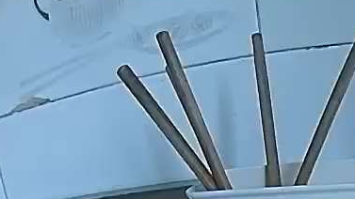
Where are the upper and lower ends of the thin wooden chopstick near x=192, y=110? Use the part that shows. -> x=159, y=31 and x=226, y=189
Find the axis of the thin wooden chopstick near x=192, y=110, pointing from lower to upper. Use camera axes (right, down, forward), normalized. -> [-0.40, -0.91, 0.08]
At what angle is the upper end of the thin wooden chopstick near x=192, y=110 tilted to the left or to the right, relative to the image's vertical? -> to the left by 23 degrees
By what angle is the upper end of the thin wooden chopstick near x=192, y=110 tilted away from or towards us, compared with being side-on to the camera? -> away from us by 3 degrees
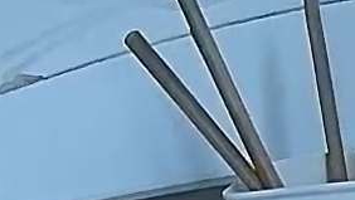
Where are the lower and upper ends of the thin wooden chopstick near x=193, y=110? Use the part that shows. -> x=258, y=189 and x=128, y=33
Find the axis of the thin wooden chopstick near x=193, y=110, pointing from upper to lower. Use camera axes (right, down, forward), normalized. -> [0.63, 0.75, 0.20]
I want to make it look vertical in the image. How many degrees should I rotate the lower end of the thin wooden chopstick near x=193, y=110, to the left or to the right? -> turn it to the left by 40 degrees
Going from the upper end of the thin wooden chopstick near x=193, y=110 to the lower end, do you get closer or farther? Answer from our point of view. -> farther
